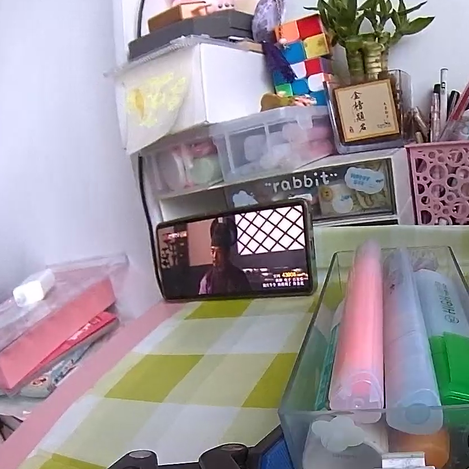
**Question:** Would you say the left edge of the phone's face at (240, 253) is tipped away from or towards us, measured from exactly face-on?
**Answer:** away

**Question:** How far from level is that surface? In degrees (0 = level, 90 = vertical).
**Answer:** 76°

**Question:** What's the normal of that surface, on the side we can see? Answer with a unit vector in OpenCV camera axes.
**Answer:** [-0.55, 0.05, -0.84]

